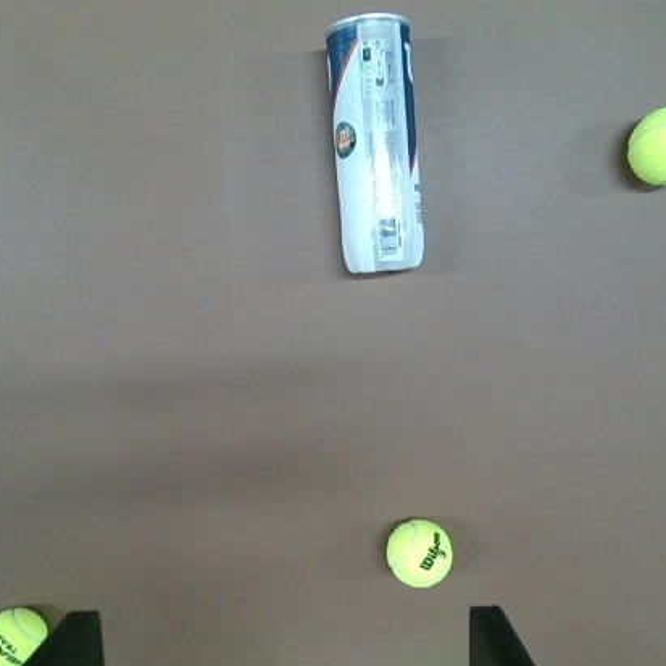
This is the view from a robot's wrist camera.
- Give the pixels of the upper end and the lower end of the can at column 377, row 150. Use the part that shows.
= column 373, row 13 and column 381, row 271
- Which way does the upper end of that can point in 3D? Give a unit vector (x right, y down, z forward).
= x=-0.05, y=-0.99, z=-0.13
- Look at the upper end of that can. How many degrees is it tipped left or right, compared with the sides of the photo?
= 2° left
